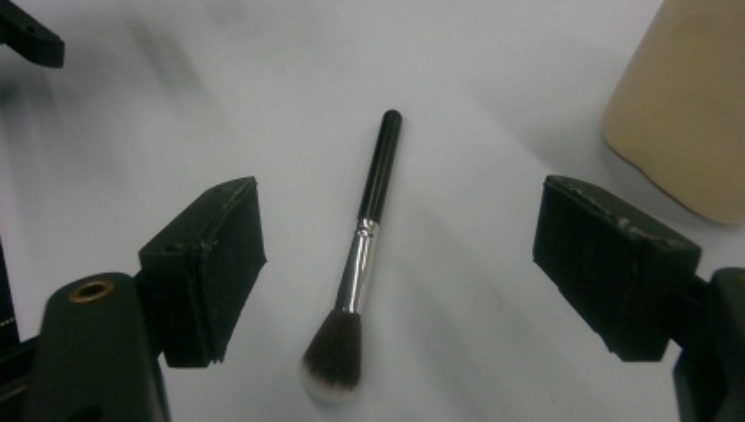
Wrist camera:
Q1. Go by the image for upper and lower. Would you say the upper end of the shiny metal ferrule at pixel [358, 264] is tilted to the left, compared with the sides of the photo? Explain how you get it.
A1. Ends: upper [369, 219]; lower [347, 311]
Result: Nope

